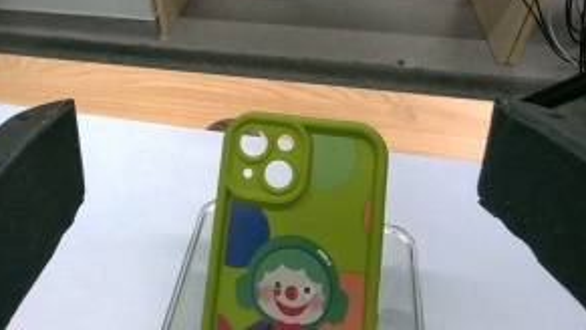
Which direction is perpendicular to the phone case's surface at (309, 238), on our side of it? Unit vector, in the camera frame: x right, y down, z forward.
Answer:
[-0.04, 0.02, -1.00]
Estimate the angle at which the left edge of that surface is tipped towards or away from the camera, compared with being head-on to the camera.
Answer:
0 deg.
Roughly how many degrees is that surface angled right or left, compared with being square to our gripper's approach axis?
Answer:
Left by 10 deg.
